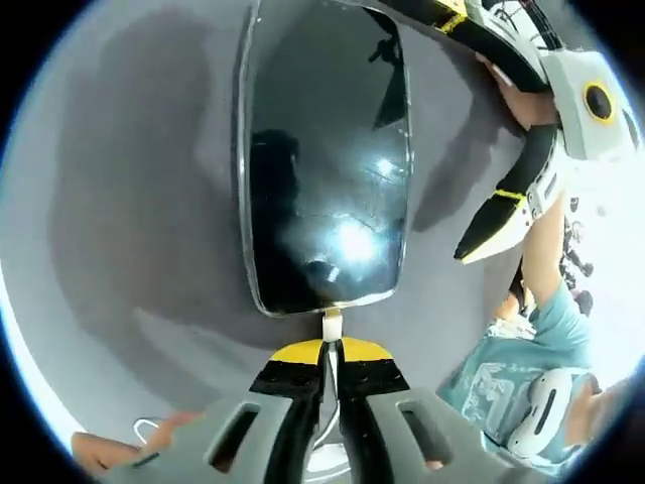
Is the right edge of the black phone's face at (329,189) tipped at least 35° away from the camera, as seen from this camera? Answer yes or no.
No
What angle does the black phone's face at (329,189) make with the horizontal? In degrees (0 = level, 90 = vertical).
0°
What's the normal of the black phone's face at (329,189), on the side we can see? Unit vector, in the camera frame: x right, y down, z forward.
x=0.30, y=0.26, z=-0.92
